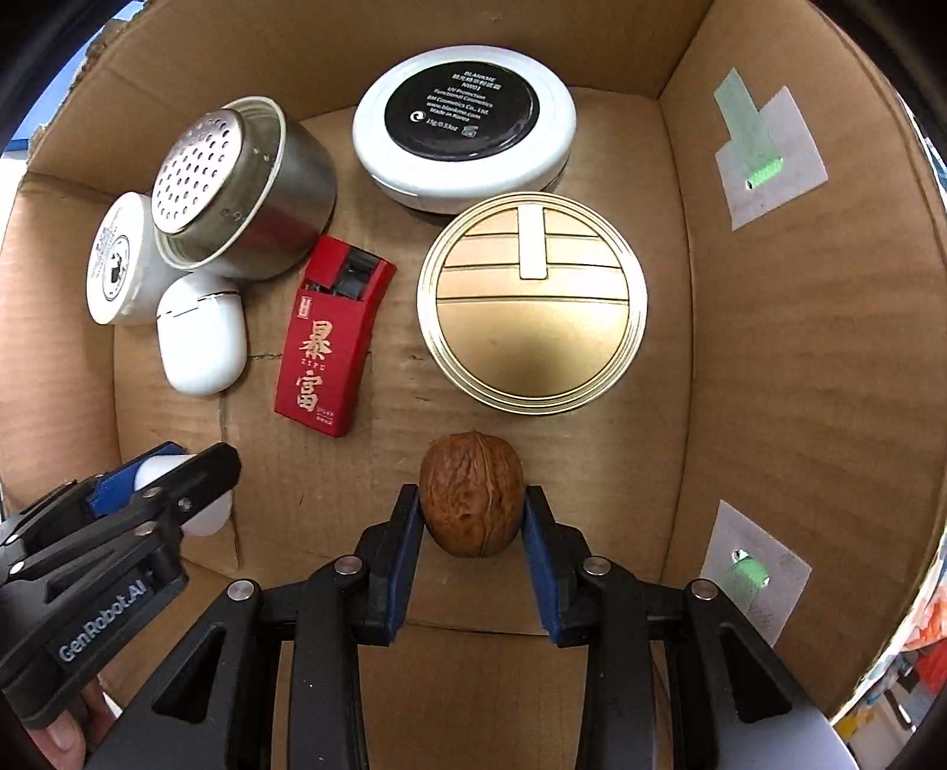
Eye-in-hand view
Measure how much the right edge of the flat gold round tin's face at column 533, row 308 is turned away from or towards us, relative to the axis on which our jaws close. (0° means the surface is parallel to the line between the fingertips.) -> Towards by 8 degrees.
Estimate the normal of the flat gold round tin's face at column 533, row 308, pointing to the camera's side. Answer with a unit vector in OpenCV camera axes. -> (-0.12, 0.05, -0.99)
